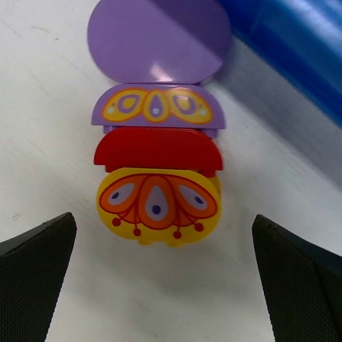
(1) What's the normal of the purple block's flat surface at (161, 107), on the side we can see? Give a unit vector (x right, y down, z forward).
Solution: [-0.14, 0.23, -0.96]
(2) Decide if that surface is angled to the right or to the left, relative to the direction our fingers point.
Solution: To the left.
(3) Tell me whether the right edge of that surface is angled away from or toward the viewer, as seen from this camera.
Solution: Toward the viewer.
